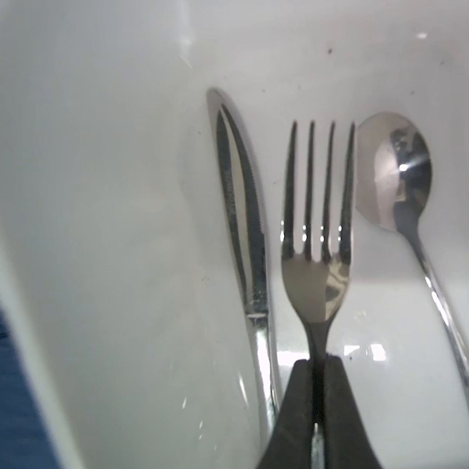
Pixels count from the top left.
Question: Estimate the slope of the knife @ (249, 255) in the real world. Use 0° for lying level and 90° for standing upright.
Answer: 0 degrees

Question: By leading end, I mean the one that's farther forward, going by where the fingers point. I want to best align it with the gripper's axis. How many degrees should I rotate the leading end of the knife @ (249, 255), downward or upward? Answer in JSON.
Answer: {"turn": "down", "degrees": 73}

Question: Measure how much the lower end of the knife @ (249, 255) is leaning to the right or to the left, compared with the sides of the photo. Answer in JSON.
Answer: {"direction": "right", "degrees": 8}

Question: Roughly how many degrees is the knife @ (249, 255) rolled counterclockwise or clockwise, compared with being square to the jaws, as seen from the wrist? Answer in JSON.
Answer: {"direction": "CCW", "degrees": 6}

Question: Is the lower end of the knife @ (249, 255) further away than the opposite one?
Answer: yep

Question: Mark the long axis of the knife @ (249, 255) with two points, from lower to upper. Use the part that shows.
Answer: (276, 442) and (225, 88)

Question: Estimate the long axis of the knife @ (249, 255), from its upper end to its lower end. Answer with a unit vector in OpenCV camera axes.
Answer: (0.16, 0.97, 0.20)

